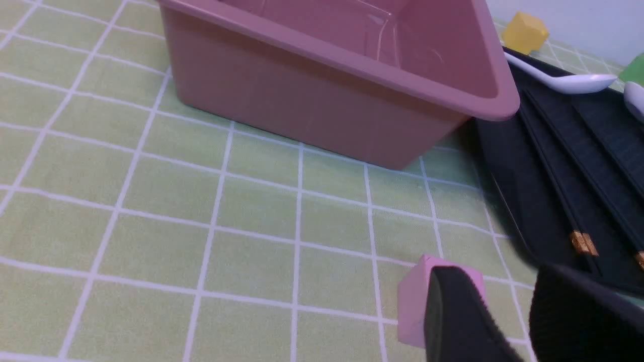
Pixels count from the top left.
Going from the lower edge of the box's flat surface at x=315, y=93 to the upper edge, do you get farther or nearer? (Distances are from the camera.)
Nearer.
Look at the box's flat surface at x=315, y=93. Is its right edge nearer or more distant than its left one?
Nearer.
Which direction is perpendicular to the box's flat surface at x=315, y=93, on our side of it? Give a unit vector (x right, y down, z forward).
x=-0.17, y=0.87, z=-0.47
